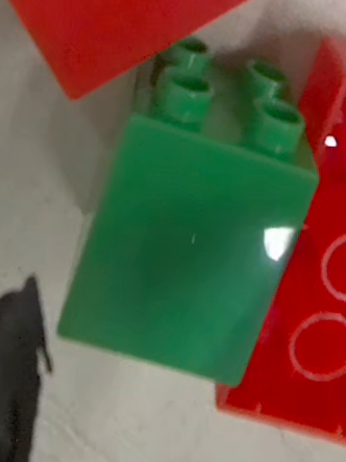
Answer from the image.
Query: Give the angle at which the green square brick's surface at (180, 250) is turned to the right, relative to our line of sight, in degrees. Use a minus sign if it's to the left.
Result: 2
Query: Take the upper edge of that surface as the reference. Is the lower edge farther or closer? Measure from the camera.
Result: farther
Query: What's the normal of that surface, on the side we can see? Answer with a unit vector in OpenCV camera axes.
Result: [0.01, 0.57, -0.82]
